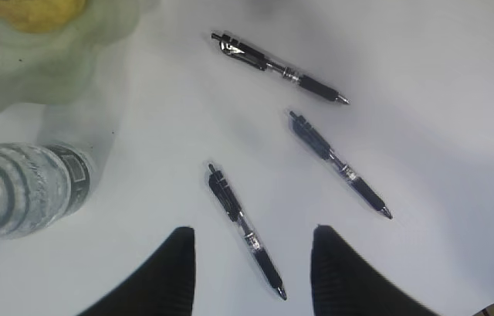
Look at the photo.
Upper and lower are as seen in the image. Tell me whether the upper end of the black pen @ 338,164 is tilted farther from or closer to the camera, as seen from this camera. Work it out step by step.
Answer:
Ends: upper 288,114; lower 392,218
Axis, lower to upper (right, down, forward): (-0.71, -0.69, -0.14)
Result: Closer.
